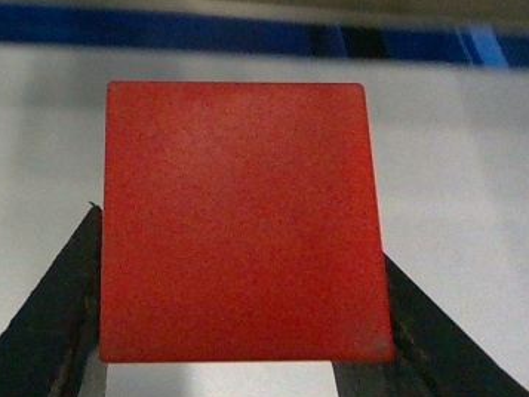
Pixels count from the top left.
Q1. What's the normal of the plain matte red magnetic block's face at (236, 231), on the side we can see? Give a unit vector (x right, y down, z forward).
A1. x=0.13, y=-0.14, z=-0.98

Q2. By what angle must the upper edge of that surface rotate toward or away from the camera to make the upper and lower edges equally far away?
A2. turn it 5° toward the camera

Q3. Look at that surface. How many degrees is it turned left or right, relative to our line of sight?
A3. 5° right

